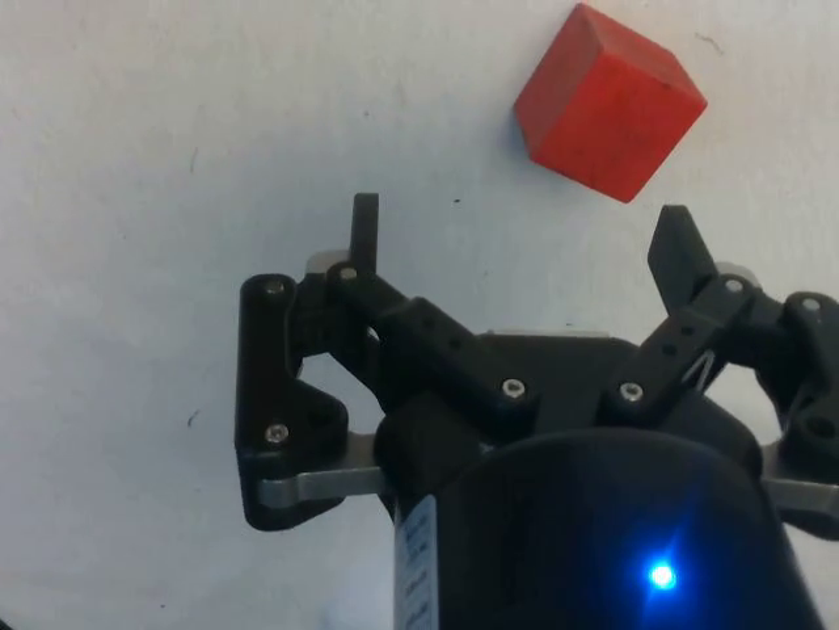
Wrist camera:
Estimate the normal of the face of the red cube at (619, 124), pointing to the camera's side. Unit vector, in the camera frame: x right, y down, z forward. (0.04, 0.66, -0.75)
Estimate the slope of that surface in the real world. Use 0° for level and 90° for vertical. 1 degree
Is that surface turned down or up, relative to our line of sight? Down
